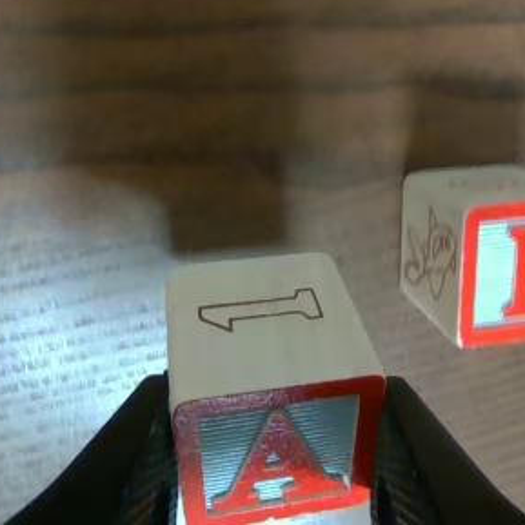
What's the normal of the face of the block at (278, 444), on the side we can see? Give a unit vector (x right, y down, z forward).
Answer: [0.13, 0.45, -0.89]
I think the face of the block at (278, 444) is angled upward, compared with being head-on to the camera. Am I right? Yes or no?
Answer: no
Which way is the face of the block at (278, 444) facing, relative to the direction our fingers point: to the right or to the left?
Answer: right
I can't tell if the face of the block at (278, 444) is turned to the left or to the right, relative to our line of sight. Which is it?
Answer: right
